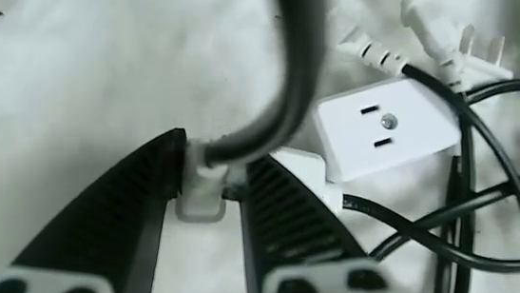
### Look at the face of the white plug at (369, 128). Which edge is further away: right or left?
The right edge.

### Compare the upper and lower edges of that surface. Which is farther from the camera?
The upper edge.

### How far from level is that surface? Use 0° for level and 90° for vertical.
3 degrees.

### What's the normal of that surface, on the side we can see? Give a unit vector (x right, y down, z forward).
x=0.13, y=-0.18, z=-0.97

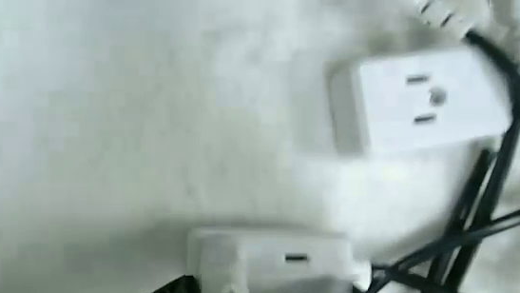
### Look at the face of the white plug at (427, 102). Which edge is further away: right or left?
The right edge.

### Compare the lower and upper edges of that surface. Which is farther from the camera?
The upper edge.

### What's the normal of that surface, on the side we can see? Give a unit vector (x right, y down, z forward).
x=0.20, y=-0.14, z=-0.97

